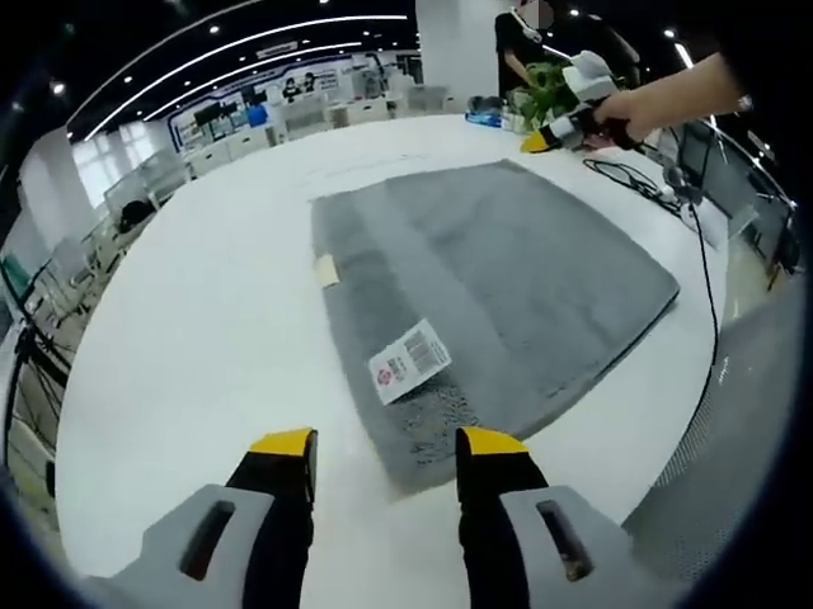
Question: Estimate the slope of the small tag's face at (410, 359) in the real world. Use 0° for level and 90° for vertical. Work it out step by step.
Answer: Normal (right, down, forward): x=-0.41, y=-0.54, z=-0.73
Up: x=-0.05, y=-0.68, z=-0.73
Result: 22 degrees

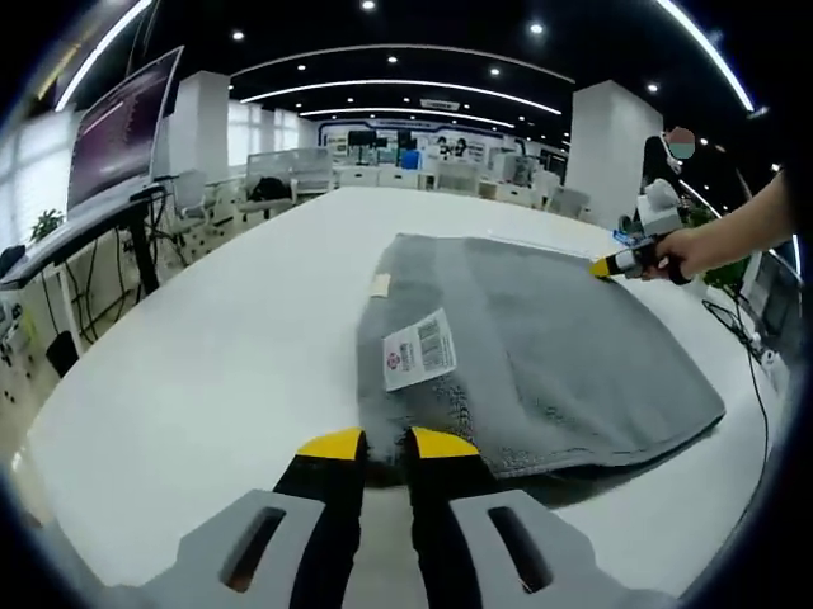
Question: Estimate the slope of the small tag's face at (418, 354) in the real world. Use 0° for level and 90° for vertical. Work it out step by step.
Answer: Normal (right, down, forward): x=-0.50, y=-0.62, z=-0.60
Up: x=0.08, y=-0.85, z=-0.51
Result: 37 degrees

